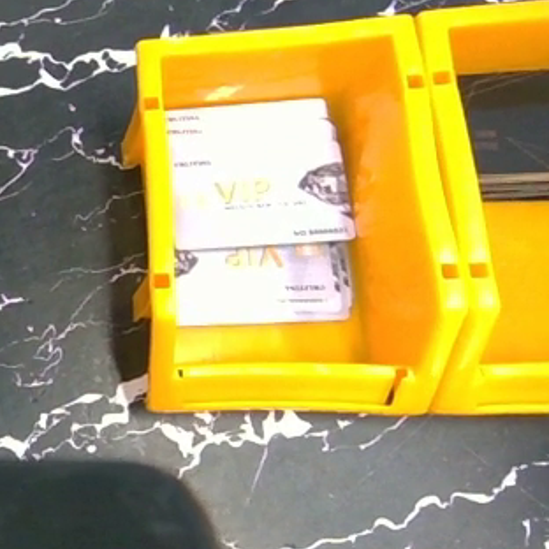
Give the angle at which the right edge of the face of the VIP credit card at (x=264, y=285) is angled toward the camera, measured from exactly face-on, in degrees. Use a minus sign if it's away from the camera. -15
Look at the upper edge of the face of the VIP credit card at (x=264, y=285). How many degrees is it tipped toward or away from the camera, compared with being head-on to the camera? away by 8°
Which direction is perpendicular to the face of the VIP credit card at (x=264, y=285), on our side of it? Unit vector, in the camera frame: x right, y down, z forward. (0.27, -0.15, -0.95)
